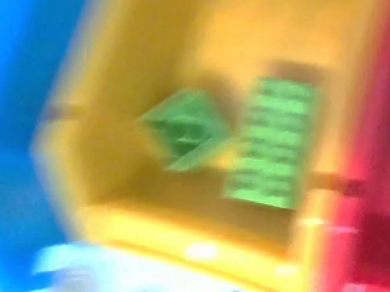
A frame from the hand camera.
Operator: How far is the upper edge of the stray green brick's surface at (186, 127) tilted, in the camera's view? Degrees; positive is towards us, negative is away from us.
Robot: -6
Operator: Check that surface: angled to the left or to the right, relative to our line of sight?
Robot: left
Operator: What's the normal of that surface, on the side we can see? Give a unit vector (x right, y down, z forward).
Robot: [-0.29, -0.07, -0.95]
